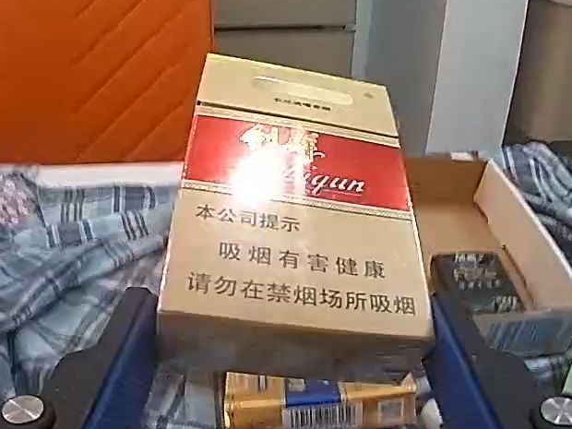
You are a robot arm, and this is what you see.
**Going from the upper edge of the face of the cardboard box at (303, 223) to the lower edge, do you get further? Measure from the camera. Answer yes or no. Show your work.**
Normal (right, down, forward): x=0.16, y=-0.61, z=-0.78
Result: No.

